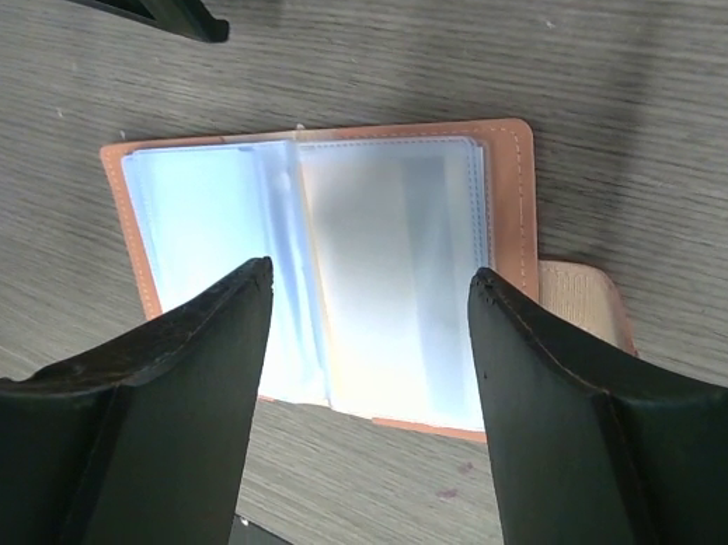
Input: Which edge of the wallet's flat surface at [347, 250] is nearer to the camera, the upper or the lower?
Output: upper
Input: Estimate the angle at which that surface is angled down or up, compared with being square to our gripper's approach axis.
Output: up by 31°
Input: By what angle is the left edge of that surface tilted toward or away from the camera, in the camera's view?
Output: away by 28°
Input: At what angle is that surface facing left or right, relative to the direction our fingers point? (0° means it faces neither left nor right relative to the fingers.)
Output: left by 26°
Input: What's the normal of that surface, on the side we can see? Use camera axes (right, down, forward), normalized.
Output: (-0.40, 0.40, -0.82)
